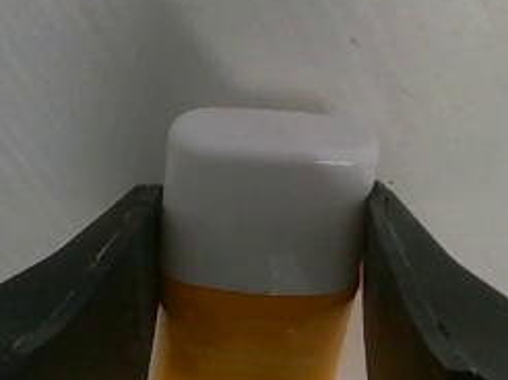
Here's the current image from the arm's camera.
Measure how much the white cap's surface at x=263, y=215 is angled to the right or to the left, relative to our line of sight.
1 degree left
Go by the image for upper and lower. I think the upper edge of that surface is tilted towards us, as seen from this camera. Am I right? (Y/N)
Y
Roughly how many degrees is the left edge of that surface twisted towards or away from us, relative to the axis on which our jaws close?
2 degrees towards
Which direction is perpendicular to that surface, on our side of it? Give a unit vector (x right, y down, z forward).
[-0.02, 0.27, -0.96]
